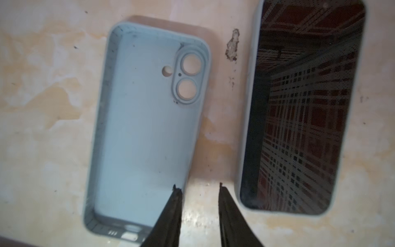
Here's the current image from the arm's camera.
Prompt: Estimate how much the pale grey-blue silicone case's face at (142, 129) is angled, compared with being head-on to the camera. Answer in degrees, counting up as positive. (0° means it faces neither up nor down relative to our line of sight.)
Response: -8

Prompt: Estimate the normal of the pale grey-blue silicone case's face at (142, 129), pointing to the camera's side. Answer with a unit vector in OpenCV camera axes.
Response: (-0.02, 0.10, -0.99)

